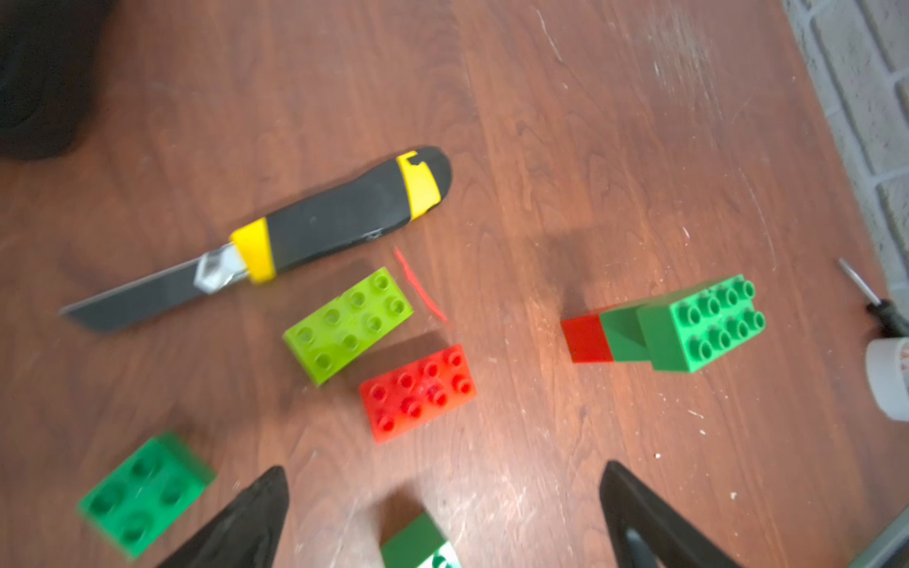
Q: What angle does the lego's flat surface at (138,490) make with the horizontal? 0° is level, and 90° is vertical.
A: 3 degrees
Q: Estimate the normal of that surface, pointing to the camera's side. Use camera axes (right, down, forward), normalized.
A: [0.34, -0.26, -0.90]
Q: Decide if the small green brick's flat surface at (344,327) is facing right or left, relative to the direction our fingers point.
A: right
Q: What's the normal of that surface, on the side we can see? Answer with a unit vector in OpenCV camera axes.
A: [0.34, -0.22, -0.91]
